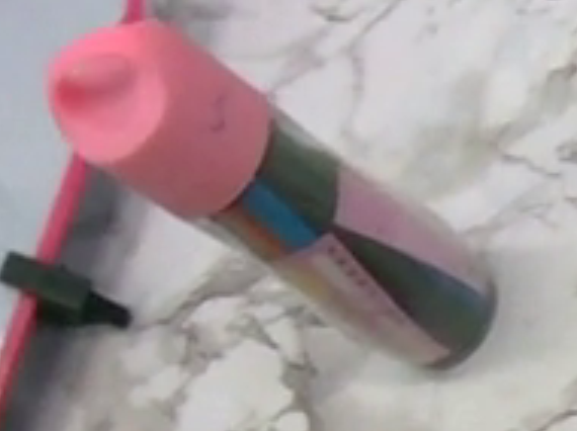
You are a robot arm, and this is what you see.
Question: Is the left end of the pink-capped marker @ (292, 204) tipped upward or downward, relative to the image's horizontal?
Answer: Up.

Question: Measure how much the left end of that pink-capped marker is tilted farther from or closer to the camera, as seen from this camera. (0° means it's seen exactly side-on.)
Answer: 31 degrees closer.

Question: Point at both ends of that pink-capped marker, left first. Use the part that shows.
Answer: (60, 49) and (486, 334)

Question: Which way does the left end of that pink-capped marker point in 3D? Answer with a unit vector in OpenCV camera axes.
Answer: [-0.73, -0.47, -0.51]

